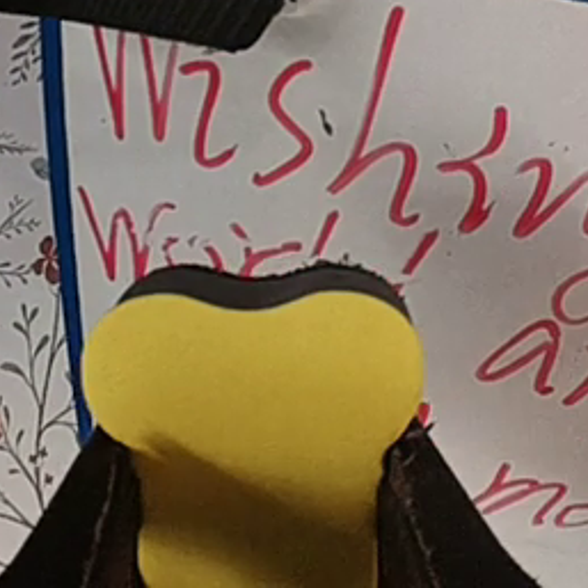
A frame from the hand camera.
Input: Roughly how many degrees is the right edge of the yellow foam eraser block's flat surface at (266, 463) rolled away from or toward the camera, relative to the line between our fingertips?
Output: Toward the camera by 2°.
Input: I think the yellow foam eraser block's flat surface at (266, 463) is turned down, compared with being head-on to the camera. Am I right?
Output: Yes.
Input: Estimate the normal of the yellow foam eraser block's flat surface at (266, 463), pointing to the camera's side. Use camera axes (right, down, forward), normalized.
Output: x=0.02, y=0.45, z=-0.89
